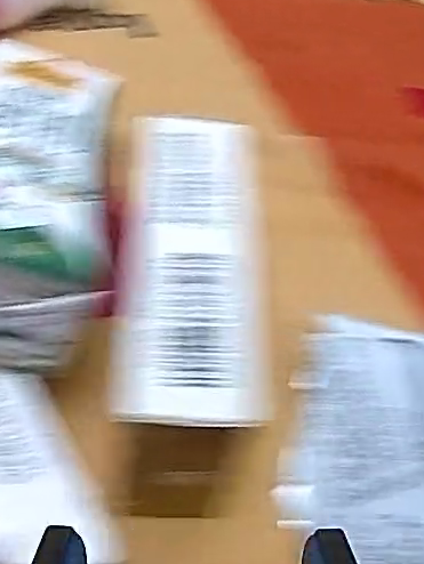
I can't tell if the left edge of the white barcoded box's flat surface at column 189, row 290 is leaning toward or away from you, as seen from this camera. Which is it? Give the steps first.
Normal (right, down, forward): [0.17, -0.65, -0.74]
Result: Toward.

